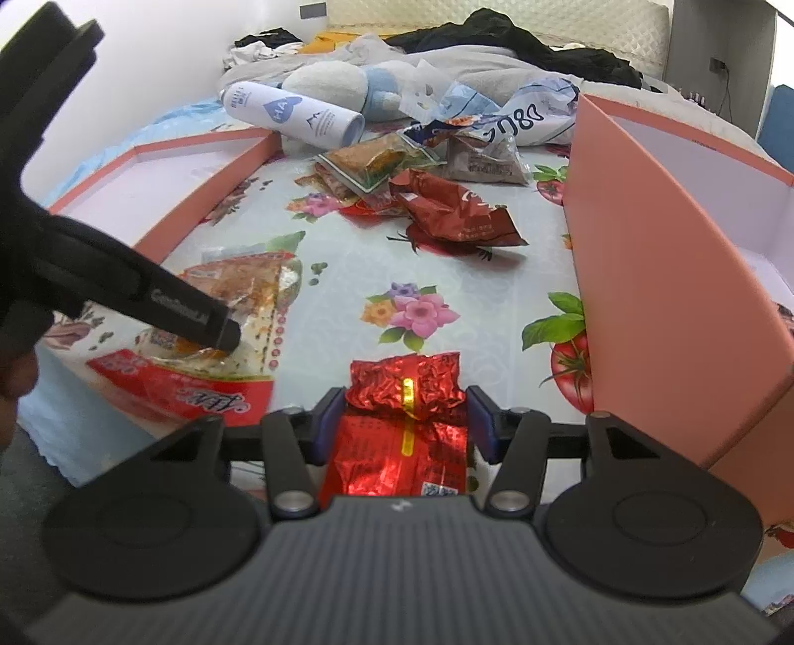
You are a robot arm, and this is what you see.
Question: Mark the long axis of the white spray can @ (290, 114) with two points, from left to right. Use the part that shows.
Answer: (221, 93) and (359, 140)

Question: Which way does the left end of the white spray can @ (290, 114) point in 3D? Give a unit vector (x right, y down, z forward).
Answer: (-0.88, -0.47, 0.08)

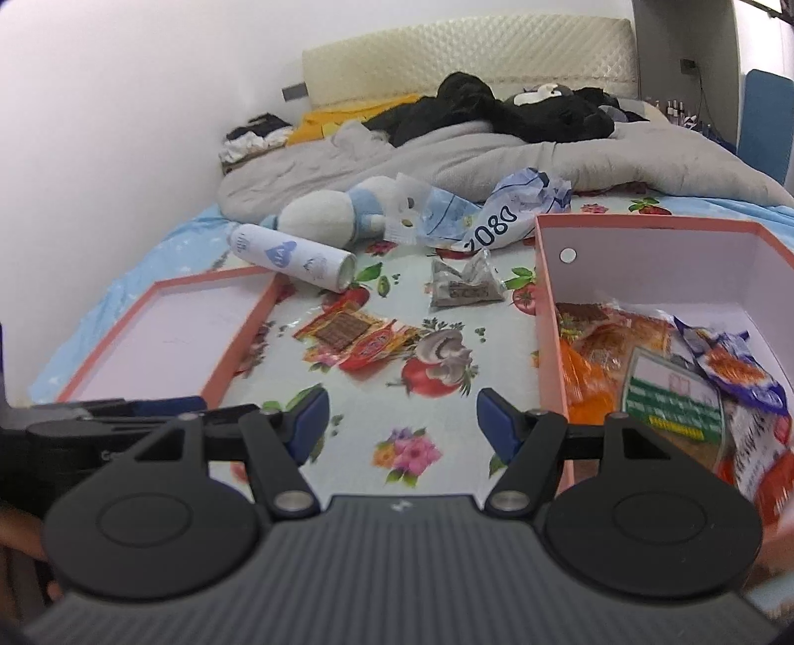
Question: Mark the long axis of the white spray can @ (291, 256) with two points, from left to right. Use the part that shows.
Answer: (228, 236) and (354, 277)

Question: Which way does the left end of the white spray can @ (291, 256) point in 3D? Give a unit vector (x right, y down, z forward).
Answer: (-0.92, -0.33, 0.23)

